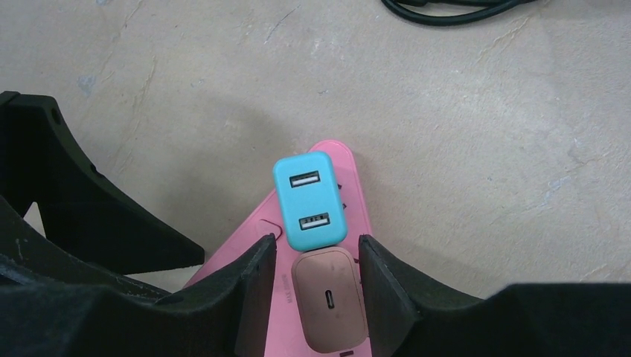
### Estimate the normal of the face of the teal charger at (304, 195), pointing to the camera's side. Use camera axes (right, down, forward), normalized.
x=-0.07, y=-0.18, z=-0.98

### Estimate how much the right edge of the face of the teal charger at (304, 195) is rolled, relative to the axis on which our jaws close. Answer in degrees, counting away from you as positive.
-3

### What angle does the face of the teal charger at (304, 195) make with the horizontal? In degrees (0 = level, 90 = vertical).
11°.

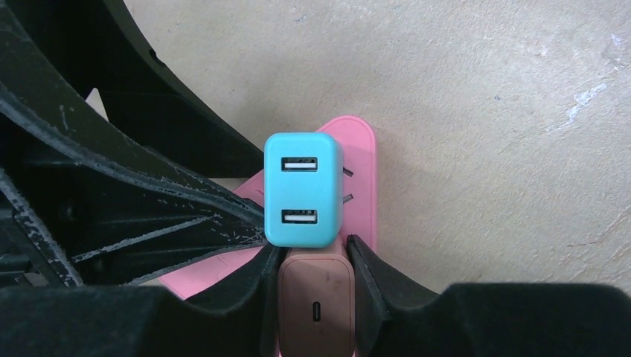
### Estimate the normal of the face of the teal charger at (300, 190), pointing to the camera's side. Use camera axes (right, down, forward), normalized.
x=-0.09, y=0.02, z=-1.00

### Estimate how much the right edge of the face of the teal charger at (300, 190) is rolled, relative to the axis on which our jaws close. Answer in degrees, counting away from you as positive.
-4

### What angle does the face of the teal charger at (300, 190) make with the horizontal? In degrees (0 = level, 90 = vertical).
14°.

